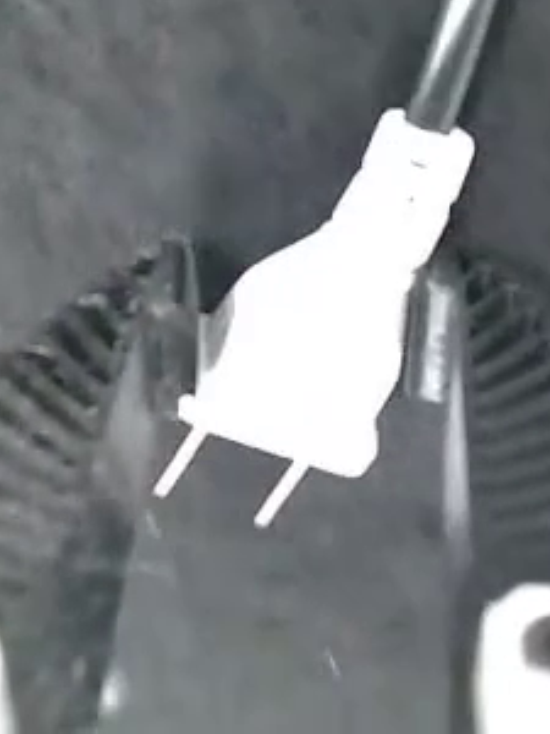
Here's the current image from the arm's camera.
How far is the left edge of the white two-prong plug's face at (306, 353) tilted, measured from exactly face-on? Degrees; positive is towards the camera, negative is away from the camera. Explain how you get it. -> Normal (right, down, forward): (-0.24, 0.37, -0.90)
Result: -13
